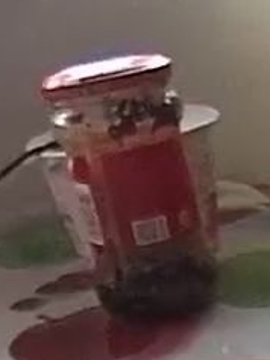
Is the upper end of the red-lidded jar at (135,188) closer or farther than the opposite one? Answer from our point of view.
Closer.
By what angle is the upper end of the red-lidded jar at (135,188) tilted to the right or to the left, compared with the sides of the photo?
15 degrees to the left.
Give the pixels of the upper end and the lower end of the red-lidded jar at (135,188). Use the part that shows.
(98,59) and (167,318)
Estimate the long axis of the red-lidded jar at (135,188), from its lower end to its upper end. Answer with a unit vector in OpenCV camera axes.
(-0.22, -0.95, -0.24)
